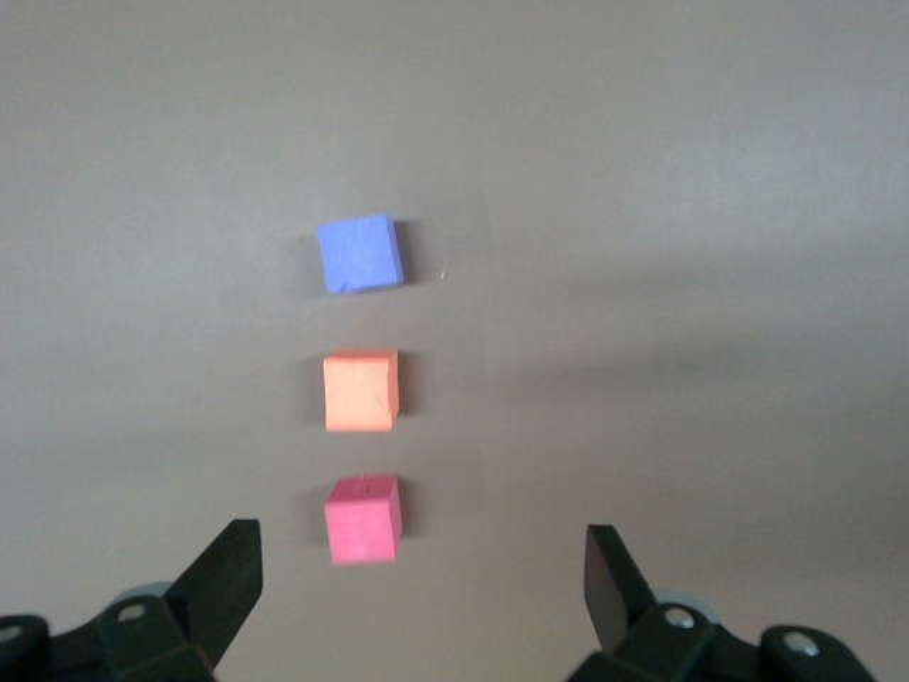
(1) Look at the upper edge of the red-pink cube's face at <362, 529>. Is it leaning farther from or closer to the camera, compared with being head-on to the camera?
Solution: closer to the camera
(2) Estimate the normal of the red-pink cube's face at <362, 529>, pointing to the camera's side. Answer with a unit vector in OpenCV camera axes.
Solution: (-0.01, 0.13, -0.99)
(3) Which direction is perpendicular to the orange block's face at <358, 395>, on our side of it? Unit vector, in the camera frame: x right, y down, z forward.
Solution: (-0.02, 0.11, -0.99)
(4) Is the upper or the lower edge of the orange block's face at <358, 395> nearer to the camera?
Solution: the upper edge
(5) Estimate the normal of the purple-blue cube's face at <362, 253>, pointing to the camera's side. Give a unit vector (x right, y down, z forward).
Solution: (0.00, 0.18, -0.98)
